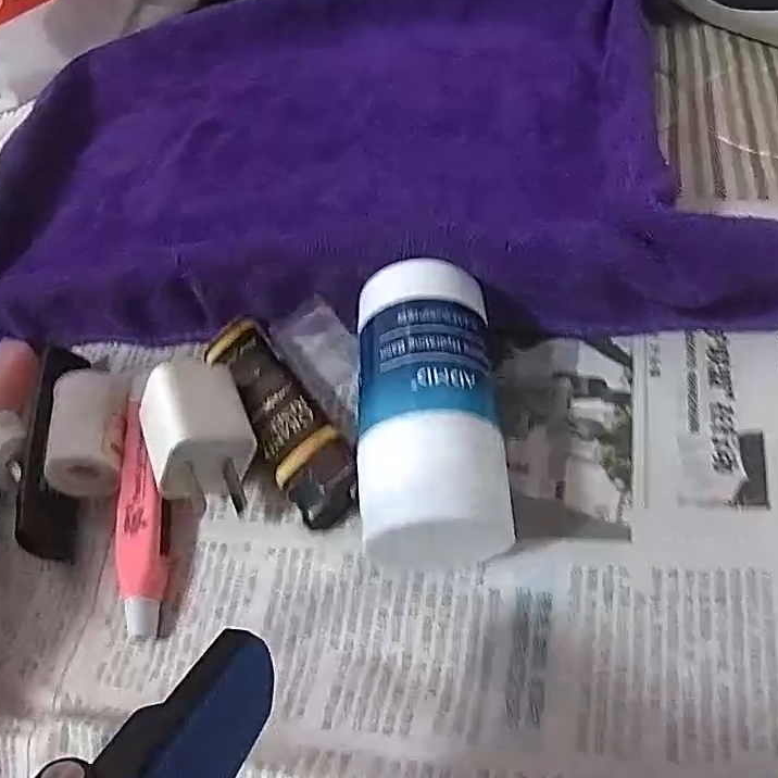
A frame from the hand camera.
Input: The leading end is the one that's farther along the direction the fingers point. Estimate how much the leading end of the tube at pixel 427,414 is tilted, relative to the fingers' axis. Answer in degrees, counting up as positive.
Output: 51
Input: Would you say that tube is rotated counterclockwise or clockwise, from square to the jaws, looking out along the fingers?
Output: Counterclockwise
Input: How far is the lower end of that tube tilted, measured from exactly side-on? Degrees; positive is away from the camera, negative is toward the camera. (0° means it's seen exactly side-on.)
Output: -30
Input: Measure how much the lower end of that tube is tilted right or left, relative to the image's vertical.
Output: 5° right
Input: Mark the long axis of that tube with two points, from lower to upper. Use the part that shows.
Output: 443,569 and 416,258
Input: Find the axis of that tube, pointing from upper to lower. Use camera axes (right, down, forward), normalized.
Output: [0.05, 0.86, -0.51]
